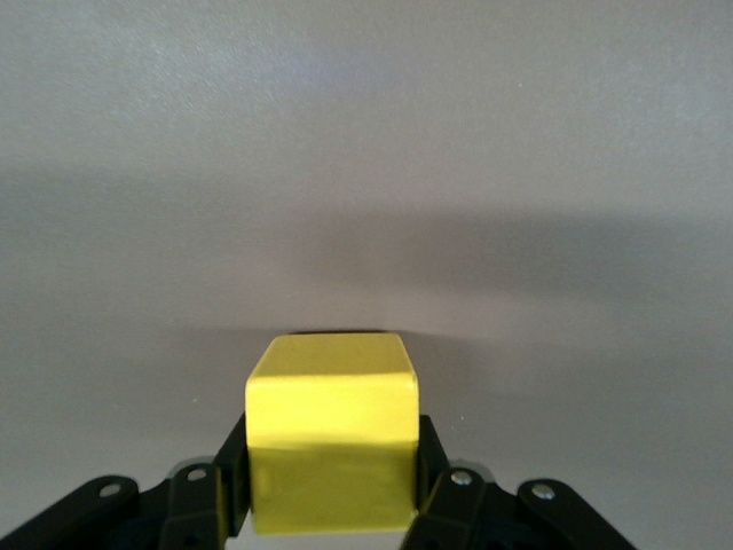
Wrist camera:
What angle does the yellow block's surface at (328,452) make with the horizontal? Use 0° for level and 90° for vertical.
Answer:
13°
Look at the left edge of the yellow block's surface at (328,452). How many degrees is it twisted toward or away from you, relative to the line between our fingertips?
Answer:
toward by 1°
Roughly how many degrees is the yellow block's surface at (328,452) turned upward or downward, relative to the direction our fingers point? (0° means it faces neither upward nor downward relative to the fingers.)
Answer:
up by 3°
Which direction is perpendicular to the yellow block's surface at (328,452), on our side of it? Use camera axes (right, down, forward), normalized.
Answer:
x=0.03, y=0.05, z=-1.00
